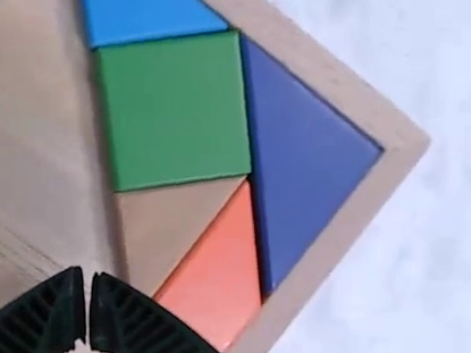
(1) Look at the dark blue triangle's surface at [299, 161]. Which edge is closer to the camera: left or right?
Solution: left
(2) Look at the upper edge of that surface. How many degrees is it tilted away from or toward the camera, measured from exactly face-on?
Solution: 1 degree away
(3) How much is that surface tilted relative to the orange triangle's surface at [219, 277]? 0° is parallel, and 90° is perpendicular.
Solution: 1 degree
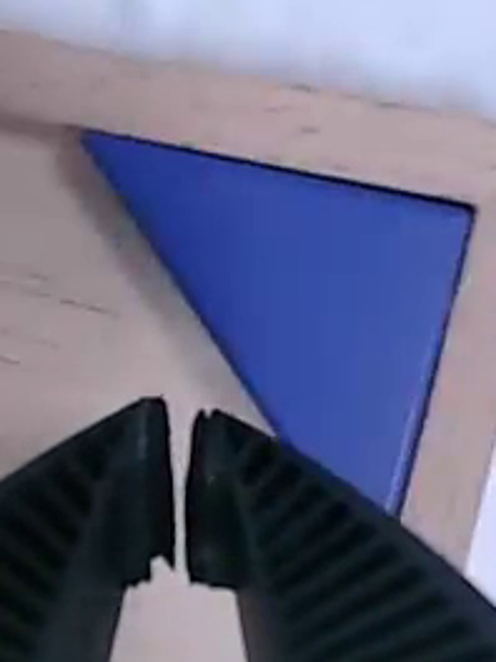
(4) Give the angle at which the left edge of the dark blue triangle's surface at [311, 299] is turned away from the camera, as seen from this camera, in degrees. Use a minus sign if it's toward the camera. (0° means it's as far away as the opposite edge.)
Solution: 1
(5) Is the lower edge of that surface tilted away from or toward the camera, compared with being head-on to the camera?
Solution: away
